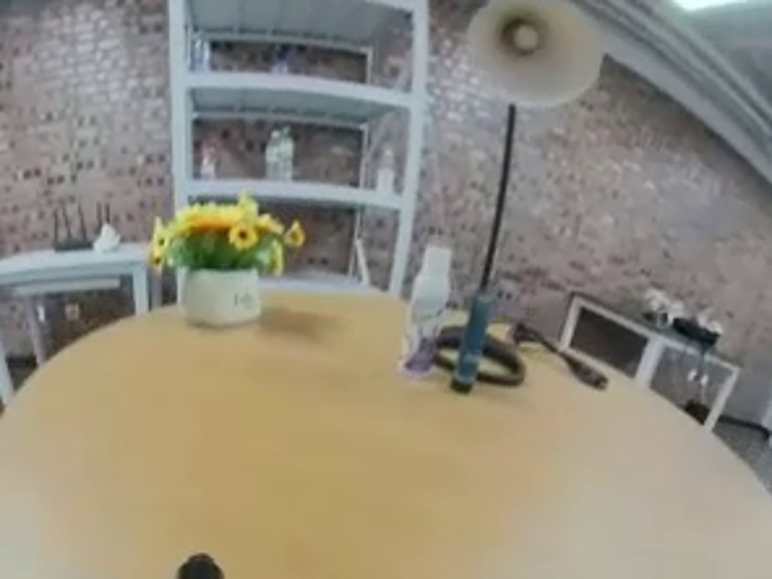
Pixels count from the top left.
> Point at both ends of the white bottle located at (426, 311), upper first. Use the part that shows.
(439, 245) and (412, 375)
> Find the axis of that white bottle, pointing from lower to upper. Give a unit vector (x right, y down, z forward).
(0.16, -0.99, -0.05)
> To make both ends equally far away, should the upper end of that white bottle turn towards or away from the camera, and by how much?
Turn it away from the camera by 5°.
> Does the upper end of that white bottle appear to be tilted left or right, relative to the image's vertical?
Right.
